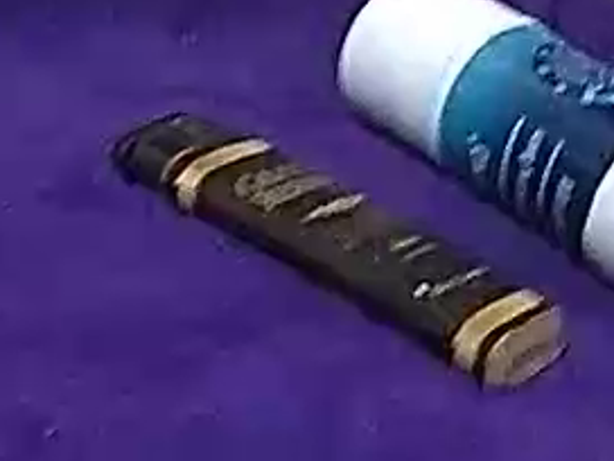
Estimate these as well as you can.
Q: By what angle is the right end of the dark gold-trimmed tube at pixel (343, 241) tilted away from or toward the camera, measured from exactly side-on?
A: Toward the camera by 26 degrees.
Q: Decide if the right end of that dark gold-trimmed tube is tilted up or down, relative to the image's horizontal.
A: Down.
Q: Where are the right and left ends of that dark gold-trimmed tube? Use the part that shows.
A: (554, 370) and (123, 128)
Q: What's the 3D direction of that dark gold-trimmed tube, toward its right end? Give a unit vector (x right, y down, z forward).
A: [0.78, 0.44, -0.45]
